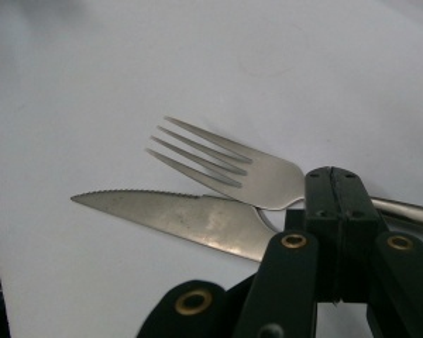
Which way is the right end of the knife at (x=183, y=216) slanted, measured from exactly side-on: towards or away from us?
Towards us
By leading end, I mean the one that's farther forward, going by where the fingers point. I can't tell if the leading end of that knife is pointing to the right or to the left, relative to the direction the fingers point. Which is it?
To the left
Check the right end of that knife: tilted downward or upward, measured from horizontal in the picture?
Downward
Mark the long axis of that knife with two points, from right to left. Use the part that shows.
(x=274, y=237) and (x=73, y=191)
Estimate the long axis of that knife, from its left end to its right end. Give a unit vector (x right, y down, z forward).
[0.82, 0.14, -0.56]
